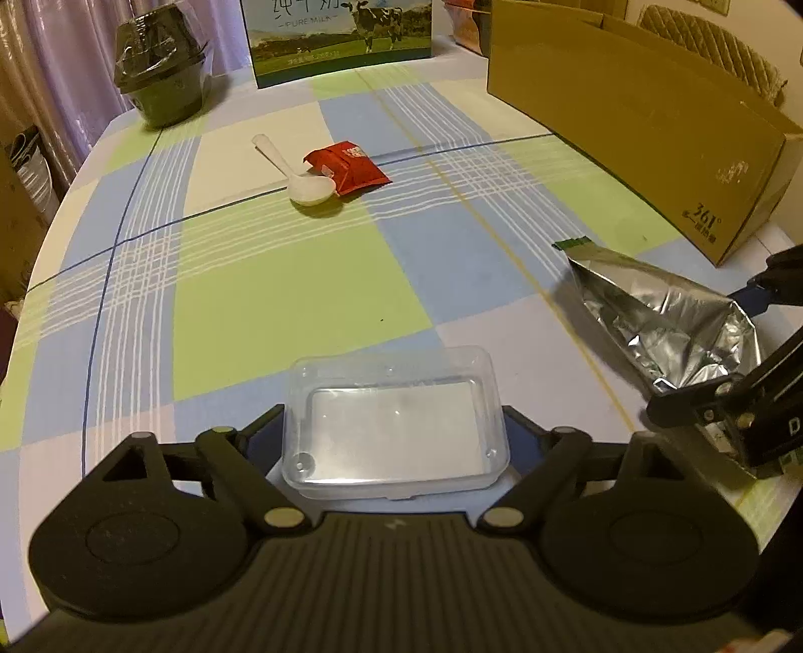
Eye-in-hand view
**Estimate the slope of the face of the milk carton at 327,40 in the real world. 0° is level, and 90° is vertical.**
90 deg

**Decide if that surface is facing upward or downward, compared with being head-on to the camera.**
Downward

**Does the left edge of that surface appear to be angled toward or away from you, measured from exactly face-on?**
Toward me

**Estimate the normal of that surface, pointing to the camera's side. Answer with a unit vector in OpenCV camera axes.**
[0.37, 0.77, -0.52]

